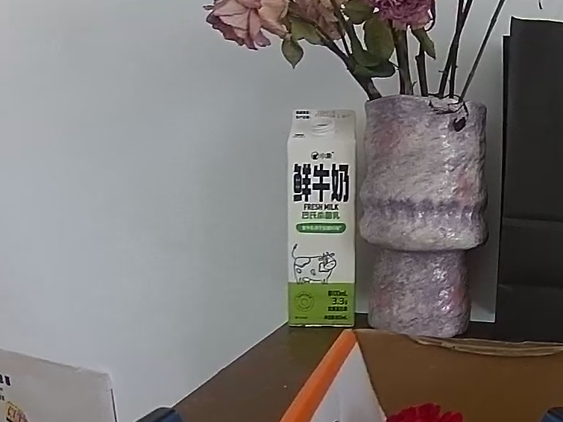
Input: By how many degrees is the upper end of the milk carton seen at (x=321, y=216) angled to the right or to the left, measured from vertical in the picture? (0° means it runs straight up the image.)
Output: 1 deg to the right
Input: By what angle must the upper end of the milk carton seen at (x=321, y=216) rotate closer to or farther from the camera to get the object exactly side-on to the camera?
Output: turn it 4 deg farther from the camera
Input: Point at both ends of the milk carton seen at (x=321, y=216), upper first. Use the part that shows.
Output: (x=322, y=108) and (x=320, y=325)
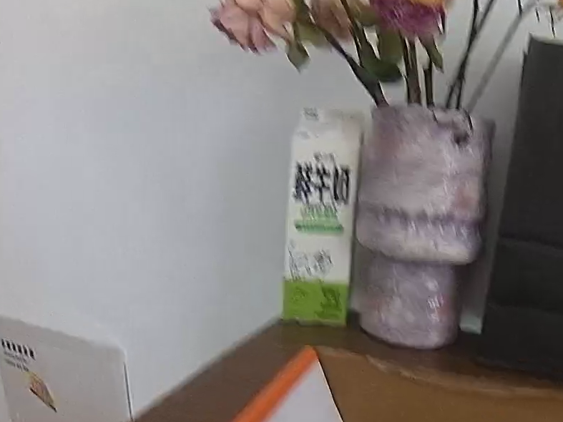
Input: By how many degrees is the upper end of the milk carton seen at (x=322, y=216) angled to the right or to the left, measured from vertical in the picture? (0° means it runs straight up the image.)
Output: 4 deg to the right
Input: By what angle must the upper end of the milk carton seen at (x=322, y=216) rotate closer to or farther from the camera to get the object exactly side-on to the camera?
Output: turn it 7 deg farther from the camera
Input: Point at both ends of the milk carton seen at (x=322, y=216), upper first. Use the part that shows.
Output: (x=331, y=110) and (x=316, y=323)
